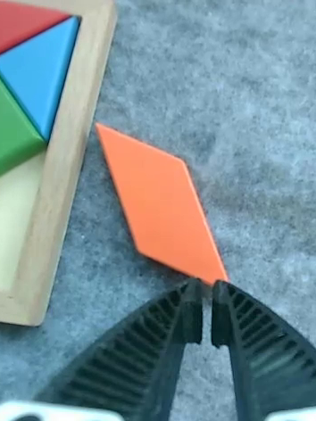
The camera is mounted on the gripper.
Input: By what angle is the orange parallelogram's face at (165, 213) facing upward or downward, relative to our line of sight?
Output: 7 degrees upward
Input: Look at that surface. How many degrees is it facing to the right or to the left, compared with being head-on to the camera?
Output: 4 degrees to the left
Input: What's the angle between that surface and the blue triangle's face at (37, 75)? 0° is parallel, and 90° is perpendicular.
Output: 5 degrees
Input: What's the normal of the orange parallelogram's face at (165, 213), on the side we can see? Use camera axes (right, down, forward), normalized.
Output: [-0.09, -0.13, -0.99]
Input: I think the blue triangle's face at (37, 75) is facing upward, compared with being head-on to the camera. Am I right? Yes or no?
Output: Yes
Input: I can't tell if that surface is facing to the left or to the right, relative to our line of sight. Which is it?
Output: To the left
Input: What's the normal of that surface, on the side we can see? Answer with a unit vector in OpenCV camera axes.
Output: [-0.08, -0.21, -0.97]
